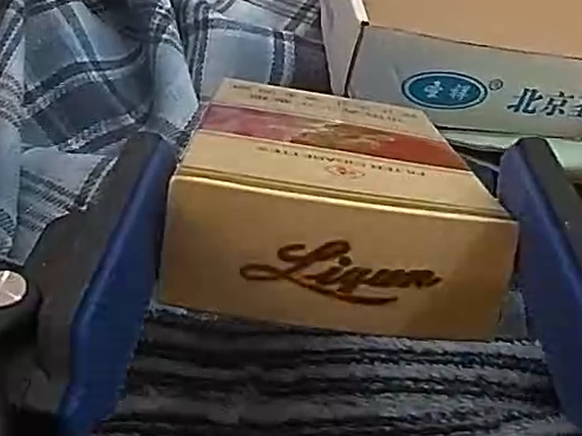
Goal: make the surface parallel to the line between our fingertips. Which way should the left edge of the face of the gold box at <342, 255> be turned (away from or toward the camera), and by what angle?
0°
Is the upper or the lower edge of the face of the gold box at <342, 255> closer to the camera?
the upper edge
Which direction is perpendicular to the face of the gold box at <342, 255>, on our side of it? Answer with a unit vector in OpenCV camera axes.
[-0.05, 0.41, -0.91]
